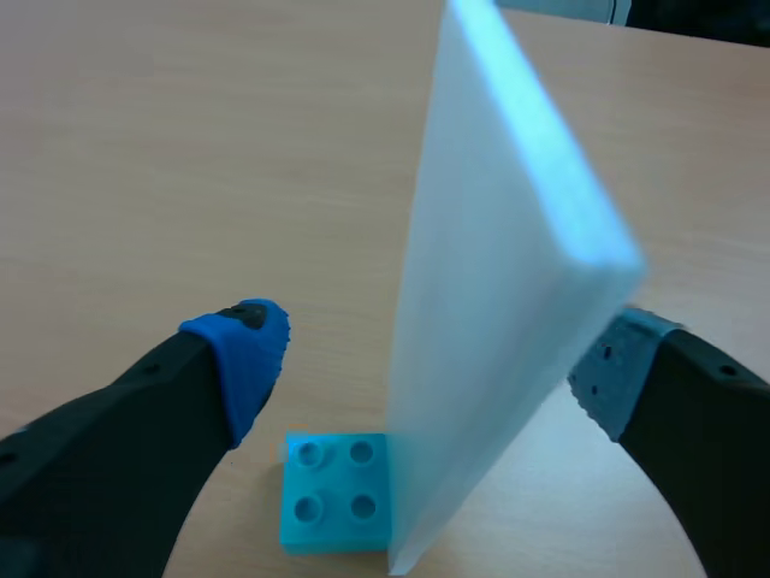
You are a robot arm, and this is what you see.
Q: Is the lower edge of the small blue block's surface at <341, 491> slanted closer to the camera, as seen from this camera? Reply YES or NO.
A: YES
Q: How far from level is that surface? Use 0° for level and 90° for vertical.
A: 6°
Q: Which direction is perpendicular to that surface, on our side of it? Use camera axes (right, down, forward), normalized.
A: [0.01, -0.56, -0.83]
